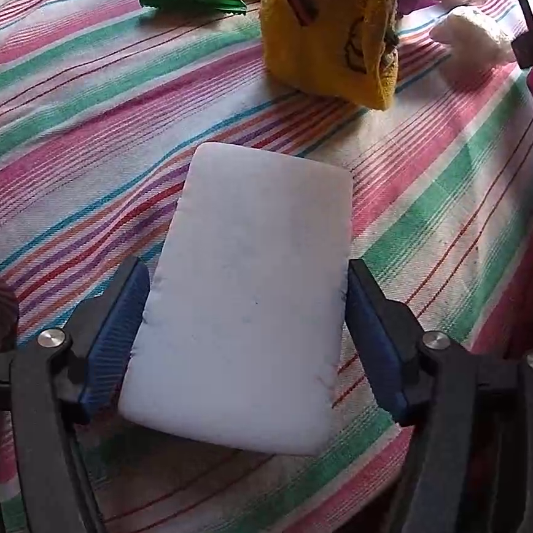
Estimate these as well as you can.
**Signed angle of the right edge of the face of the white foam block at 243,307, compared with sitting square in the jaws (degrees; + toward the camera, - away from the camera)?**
-1

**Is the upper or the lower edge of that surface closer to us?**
Lower

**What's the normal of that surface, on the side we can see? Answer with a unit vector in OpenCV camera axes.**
x=0.09, y=-0.38, z=-0.92

